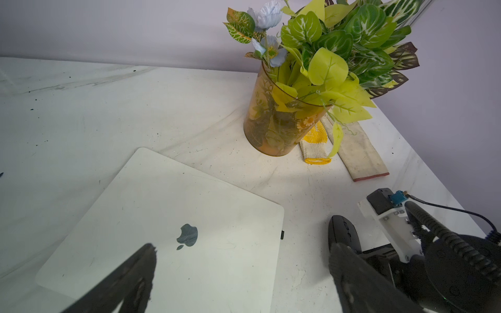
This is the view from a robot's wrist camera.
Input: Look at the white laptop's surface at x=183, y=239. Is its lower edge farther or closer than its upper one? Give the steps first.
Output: Normal (right, down, forward): [0.27, -0.53, -0.80]
Result: Closer.
